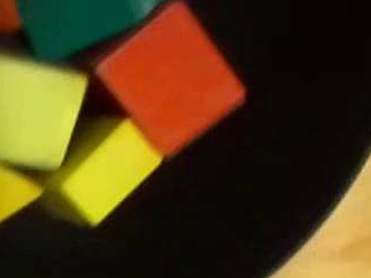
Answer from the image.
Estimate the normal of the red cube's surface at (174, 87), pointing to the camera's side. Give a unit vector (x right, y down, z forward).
[0.41, 0.13, -0.90]
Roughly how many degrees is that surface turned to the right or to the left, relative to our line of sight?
to the right by 23°
